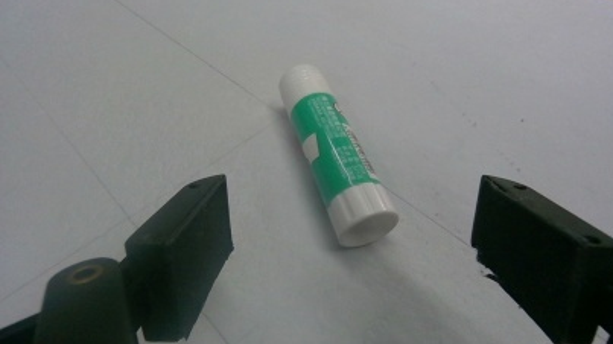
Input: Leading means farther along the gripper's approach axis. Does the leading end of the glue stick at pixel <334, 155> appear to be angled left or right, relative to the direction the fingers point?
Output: Left.
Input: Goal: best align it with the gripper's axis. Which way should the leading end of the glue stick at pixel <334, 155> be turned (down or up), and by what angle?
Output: Turn it 37° down.
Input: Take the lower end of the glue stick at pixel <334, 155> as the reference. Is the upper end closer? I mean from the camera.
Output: Nope.
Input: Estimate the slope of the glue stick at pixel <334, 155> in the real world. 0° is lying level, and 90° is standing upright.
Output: 1°.
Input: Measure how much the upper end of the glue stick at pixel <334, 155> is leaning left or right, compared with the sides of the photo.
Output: 25° left.
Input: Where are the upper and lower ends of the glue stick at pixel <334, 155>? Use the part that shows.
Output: <294, 67> and <374, 240>
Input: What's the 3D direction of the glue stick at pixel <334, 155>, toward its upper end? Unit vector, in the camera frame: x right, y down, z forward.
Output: x=-0.30, y=-0.77, z=0.57
